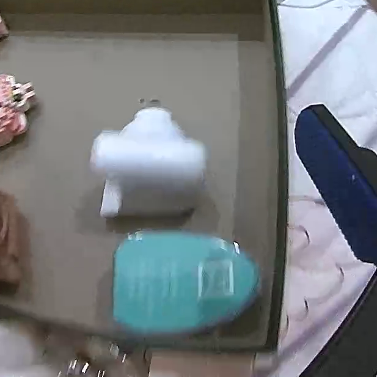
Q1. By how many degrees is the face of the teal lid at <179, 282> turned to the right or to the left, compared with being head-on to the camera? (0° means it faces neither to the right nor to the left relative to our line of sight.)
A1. 2 degrees right

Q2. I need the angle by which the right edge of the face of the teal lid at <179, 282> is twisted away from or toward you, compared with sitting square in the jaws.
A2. 5 degrees toward

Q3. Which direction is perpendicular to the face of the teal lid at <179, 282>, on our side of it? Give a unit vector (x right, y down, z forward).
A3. (0.04, -0.26, -0.96)

